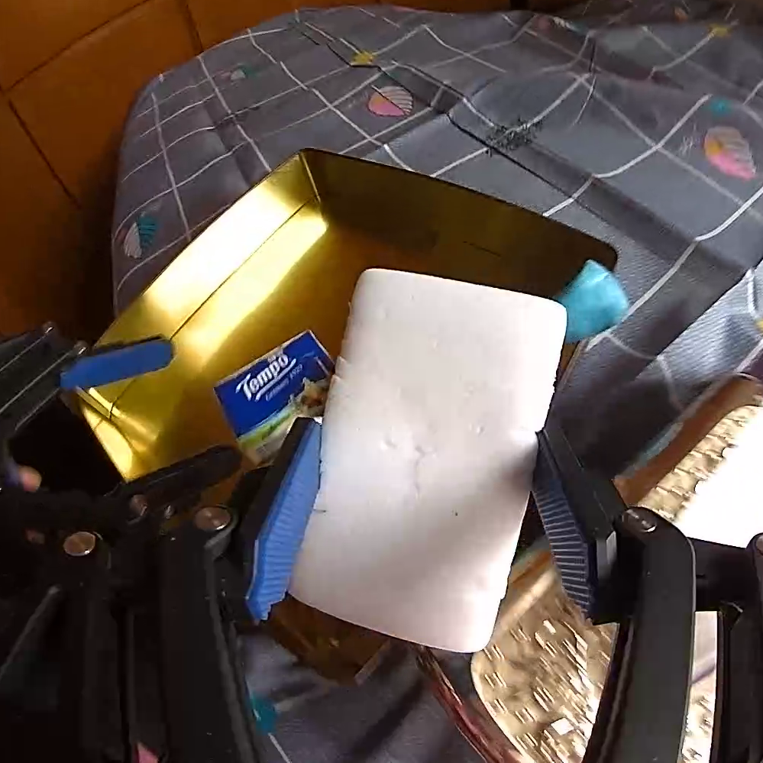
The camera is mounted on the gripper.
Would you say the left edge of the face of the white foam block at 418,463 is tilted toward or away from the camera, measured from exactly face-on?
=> Away.
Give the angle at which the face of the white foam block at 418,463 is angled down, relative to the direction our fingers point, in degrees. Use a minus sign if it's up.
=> -33
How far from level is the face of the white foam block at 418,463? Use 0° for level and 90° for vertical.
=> 18°.
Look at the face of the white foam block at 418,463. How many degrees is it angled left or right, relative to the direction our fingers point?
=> 10° left.
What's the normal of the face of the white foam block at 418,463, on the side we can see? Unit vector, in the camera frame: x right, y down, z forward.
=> (-0.23, -0.15, -0.96)
